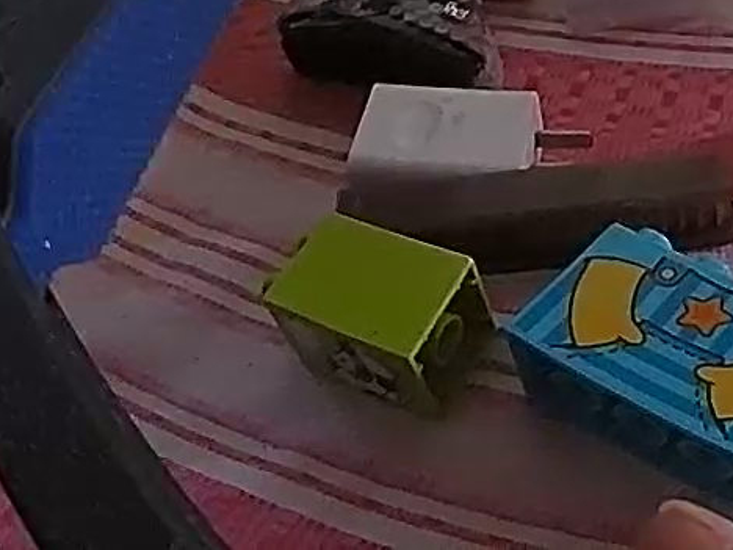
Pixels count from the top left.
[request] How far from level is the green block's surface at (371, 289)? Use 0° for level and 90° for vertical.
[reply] 1 deg.
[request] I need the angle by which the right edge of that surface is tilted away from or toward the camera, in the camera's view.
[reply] 15 deg toward.
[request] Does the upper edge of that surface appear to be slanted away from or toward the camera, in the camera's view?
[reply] Away.
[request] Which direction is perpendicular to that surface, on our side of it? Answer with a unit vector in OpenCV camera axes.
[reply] x=-0.21, y=-0.57, z=-0.79
